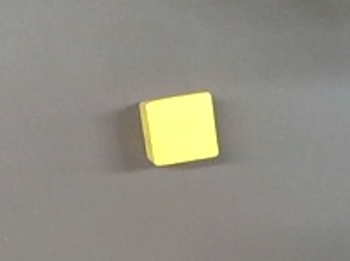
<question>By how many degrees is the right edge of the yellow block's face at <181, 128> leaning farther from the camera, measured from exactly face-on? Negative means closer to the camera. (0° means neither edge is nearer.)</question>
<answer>10</answer>
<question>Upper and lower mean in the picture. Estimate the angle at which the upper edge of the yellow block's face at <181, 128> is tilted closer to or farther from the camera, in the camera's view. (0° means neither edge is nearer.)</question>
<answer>0°</answer>
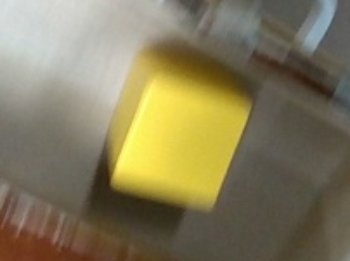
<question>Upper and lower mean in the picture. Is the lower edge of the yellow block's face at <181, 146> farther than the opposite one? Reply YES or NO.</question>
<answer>YES</answer>
